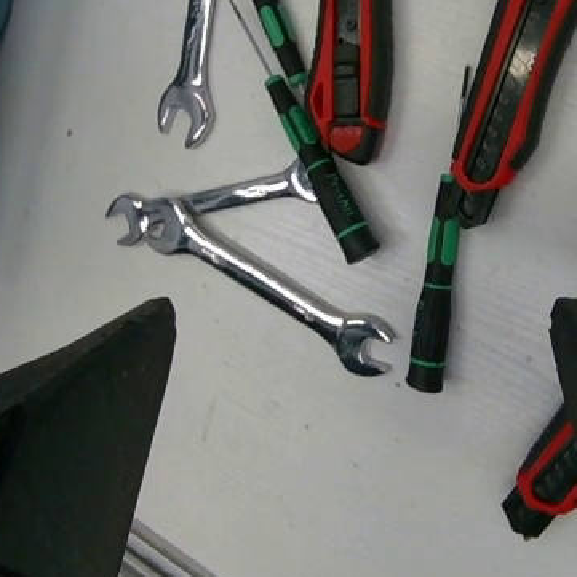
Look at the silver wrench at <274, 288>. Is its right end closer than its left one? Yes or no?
Yes.
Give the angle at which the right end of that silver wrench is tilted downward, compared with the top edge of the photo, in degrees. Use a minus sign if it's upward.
31
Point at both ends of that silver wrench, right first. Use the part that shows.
<394, 361> and <151, 213>
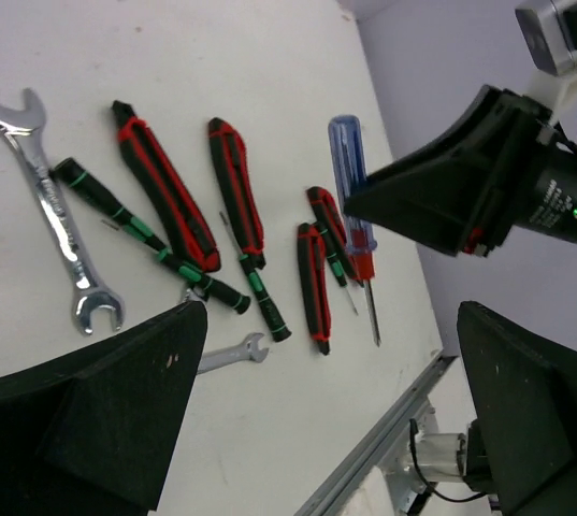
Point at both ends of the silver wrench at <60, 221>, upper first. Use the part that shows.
<3, 90> and <108, 333>
